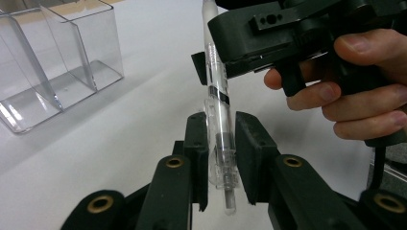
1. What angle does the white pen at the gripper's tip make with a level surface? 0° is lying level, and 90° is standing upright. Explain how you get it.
Ends: upper (205, 0); lower (229, 214)
Axis, lower to upper (right, down, forward): (-0.08, -0.93, 0.37)
Up: (0.13, -0.68, -0.72)
Result: 21 degrees.
